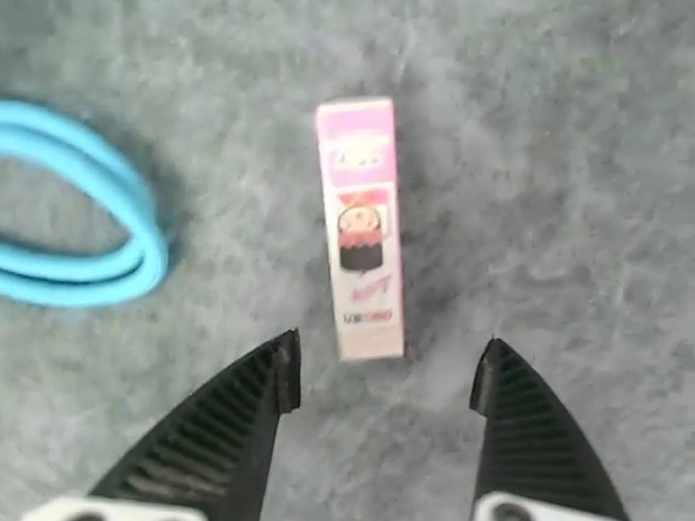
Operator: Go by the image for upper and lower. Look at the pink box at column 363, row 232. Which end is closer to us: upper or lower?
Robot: The upper end
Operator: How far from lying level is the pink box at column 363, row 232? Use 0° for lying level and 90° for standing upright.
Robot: 5°
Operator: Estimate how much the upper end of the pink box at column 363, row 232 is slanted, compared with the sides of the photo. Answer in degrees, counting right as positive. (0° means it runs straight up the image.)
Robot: -5
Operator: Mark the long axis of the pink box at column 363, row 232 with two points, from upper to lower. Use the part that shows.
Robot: column 352, row 100 and column 374, row 359
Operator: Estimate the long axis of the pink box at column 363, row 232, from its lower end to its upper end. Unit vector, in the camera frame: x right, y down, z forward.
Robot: [-0.09, -0.93, -0.35]
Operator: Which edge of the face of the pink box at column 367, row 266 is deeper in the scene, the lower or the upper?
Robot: The lower edge
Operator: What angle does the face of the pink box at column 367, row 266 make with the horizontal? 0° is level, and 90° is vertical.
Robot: 7°
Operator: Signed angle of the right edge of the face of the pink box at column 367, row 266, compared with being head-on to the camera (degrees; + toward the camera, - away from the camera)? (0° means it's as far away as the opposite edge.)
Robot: -5
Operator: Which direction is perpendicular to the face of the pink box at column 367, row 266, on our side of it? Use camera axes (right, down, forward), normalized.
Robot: [0.04, 0.37, -0.93]
